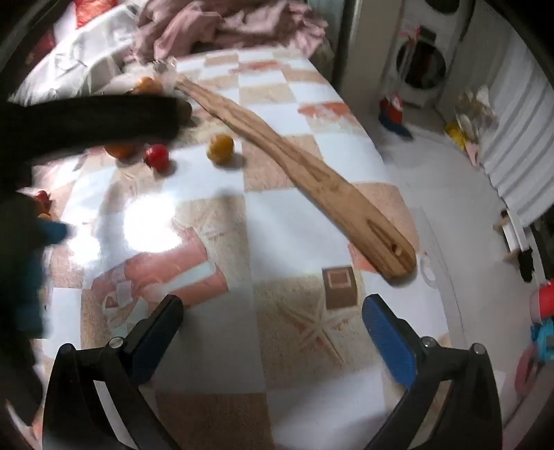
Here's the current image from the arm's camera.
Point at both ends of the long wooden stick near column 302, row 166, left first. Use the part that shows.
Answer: column 179, row 80 and column 409, row 273
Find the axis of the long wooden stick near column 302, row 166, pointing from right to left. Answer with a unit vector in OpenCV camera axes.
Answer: x=-0.62, y=-0.69, z=0.38
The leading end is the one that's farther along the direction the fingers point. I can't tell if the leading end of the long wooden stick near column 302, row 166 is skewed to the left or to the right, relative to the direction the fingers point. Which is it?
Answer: To the left
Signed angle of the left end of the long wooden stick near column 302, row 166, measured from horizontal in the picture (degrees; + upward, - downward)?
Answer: 40
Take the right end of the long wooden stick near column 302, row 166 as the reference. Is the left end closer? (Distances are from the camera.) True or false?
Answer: False
